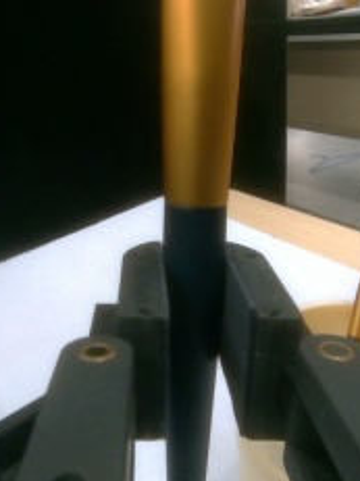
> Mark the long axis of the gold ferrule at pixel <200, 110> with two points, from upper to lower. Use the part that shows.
<207, 0> and <194, 207>
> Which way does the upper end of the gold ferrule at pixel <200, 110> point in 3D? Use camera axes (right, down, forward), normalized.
(0.05, -0.94, -0.32)
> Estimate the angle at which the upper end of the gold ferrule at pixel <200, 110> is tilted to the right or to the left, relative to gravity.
Right by 9 degrees
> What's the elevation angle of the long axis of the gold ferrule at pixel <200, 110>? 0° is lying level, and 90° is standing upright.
76 degrees
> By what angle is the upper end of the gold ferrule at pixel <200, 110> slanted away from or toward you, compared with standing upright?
Away by 11 degrees
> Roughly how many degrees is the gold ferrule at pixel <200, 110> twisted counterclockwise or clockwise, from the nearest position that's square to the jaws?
CW by 1 degree
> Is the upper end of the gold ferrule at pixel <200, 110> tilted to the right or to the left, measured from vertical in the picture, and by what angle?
Right by 4 degrees
